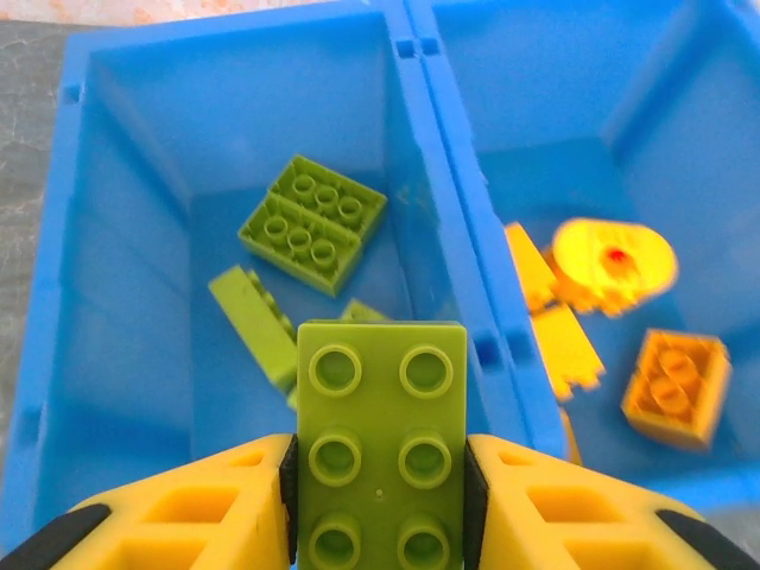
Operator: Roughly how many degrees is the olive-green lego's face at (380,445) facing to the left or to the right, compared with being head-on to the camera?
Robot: left by 1°
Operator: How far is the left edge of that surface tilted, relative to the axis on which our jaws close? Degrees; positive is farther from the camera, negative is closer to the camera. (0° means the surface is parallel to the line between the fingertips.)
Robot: 0
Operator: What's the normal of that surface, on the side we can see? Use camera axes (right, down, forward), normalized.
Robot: [-0.02, 0.01, -1.00]
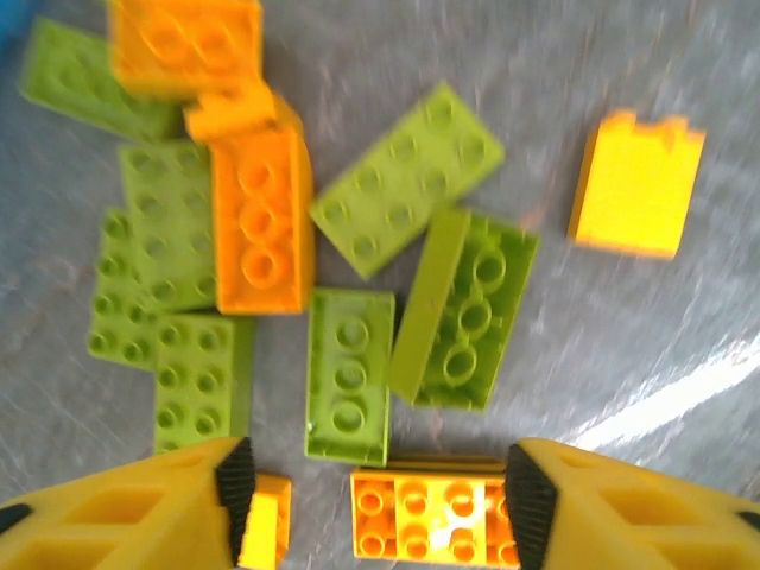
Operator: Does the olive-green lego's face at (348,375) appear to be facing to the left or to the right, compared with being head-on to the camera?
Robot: left
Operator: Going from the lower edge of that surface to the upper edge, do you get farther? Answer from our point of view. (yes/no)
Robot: no
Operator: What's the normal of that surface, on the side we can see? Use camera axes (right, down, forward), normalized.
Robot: [-0.16, 0.09, -0.98]
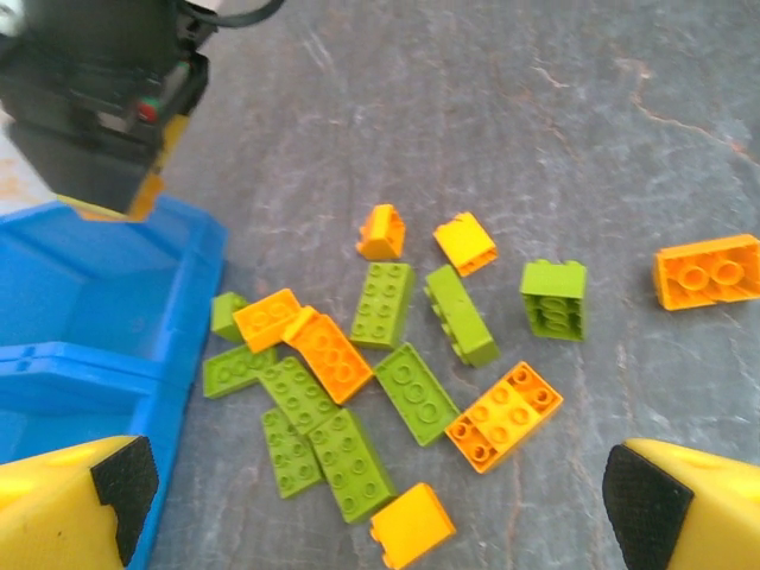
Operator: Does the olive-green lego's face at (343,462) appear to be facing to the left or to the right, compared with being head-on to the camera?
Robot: left
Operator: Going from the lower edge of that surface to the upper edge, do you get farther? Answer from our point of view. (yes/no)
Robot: yes
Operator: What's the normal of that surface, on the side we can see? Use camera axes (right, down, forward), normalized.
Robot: [-0.36, -0.47, -0.81]
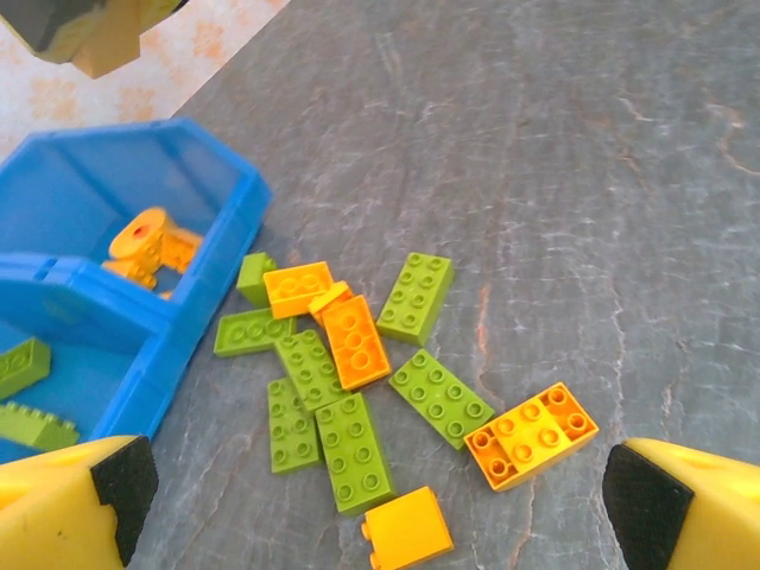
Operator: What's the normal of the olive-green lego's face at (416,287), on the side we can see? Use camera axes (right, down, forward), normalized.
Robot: [-0.31, -0.56, -0.77]
